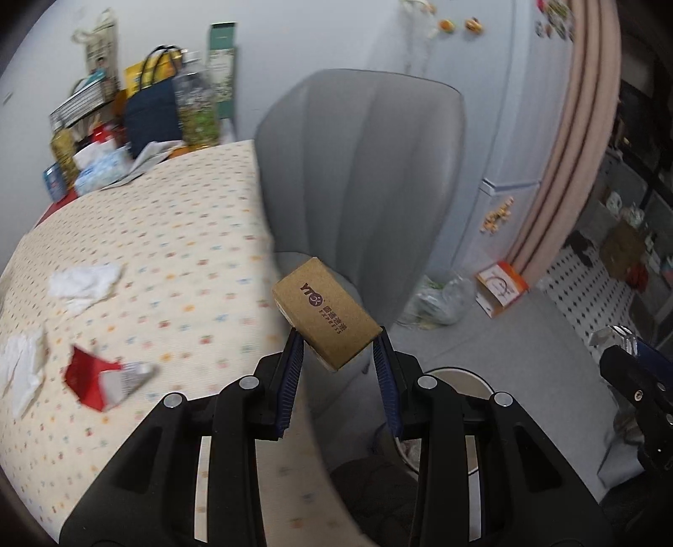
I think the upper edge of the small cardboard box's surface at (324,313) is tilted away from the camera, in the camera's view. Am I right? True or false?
true
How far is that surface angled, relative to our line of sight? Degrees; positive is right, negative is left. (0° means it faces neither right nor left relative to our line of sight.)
1
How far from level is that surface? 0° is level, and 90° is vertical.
18 deg
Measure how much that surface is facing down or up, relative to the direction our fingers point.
up by 41 deg
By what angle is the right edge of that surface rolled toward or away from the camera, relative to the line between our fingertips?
away from the camera by 2 deg
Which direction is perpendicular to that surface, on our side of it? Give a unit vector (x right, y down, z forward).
[0.05, -0.42, -0.90]
